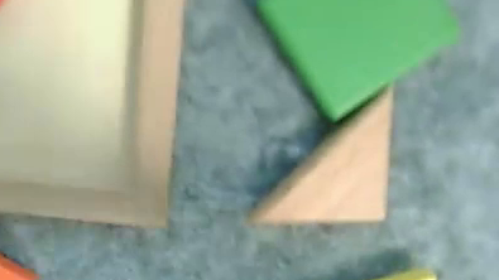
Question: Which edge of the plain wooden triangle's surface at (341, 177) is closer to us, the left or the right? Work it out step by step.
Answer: Normal (right, down, forward): (0.11, 0.13, -0.99)
Result: left

